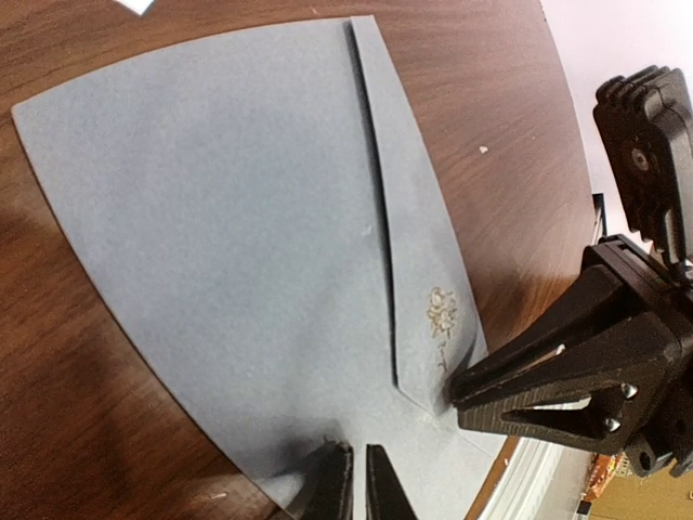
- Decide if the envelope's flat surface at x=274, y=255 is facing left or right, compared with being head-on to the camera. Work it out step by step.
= Normal (right, down, forward): x=0.68, y=-0.04, z=-0.73
Result: right
